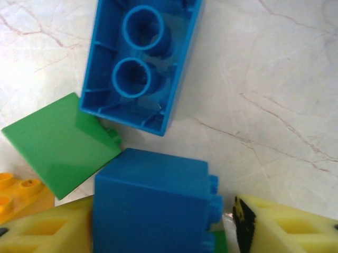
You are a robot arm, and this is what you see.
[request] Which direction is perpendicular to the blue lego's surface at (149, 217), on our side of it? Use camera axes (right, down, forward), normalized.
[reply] (-0.10, 0.21, -0.97)
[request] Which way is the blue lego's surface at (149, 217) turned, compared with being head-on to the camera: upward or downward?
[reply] down
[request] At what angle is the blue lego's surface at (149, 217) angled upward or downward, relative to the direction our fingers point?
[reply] up by 14°
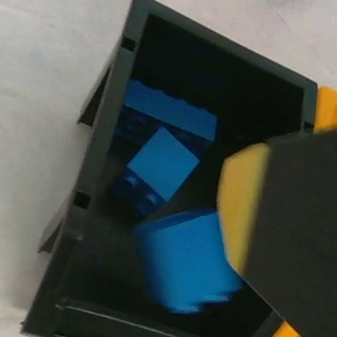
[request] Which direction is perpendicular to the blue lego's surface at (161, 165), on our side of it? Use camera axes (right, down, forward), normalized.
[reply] (0.45, -0.39, -0.80)
